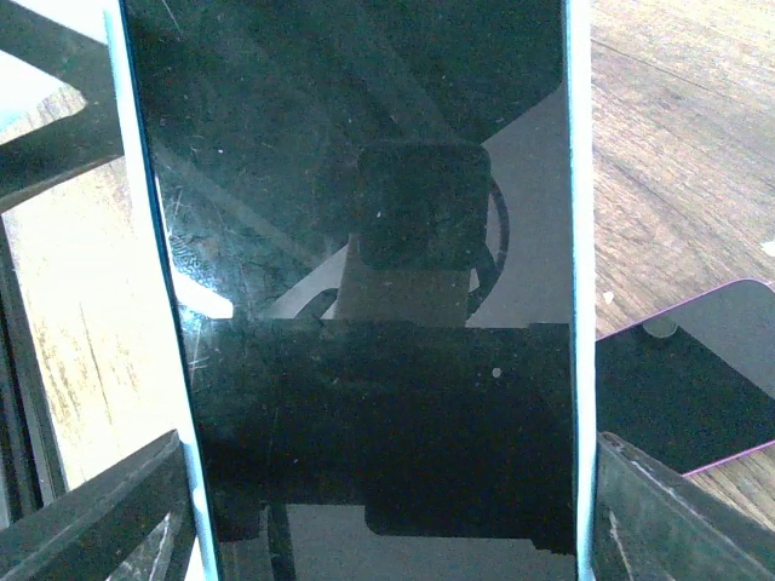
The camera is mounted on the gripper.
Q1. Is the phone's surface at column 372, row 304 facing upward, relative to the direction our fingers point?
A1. Yes.

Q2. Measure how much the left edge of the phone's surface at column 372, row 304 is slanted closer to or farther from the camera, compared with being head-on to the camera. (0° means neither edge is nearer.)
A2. 4 degrees farther.

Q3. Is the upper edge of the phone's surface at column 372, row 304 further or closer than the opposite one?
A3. Closer.

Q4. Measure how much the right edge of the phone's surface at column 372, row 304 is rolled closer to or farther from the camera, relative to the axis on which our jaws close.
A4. 1 degree closer.

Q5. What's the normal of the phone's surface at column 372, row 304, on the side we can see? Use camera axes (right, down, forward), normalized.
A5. x=-0.03, y=0.16, z=-0.99

